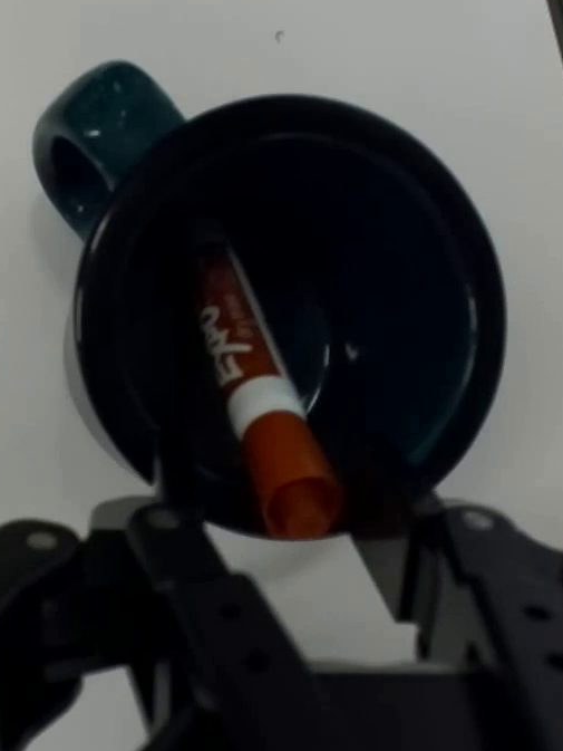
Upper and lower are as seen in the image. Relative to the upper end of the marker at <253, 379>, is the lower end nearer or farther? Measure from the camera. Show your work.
Ends: lower <309, 539>; upper <197, 221>
Axis, upper to lower (right, down, forward): x=0.25, y=0.64, z=-0.72
Result: nearer
